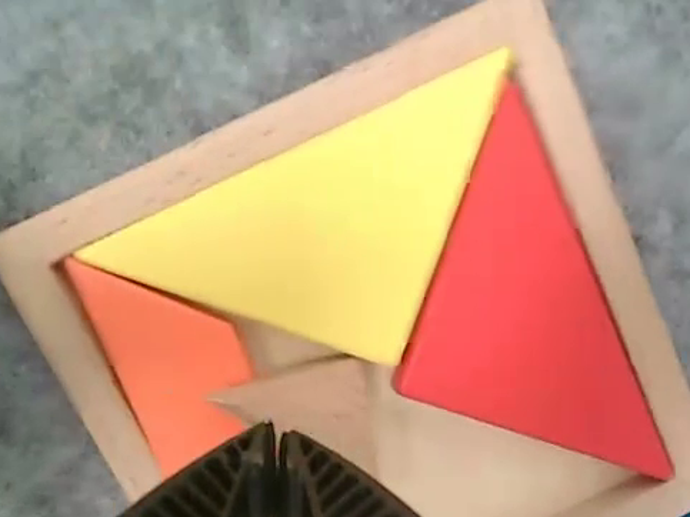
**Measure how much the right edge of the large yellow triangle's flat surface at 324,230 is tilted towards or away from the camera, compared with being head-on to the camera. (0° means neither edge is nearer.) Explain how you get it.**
Normal (right, down, forward): x=0.14, y=0.03, z=-0.99
Result: Away by 6 deg

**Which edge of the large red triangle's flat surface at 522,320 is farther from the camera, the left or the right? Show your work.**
Normal (right, down, forward): x=0.13, y=0.03, z=-0.99
Result: Right

